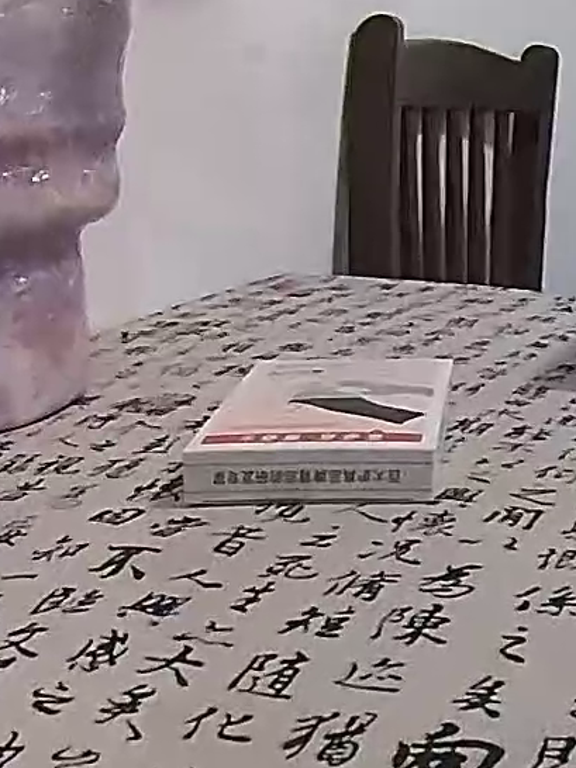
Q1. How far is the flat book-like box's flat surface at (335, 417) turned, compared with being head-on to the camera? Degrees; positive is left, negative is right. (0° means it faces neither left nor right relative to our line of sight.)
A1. 2

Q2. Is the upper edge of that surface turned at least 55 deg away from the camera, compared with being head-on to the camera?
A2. yes

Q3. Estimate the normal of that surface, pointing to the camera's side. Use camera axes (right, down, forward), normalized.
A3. x=-0.02, y=-0.96, z=-0.27

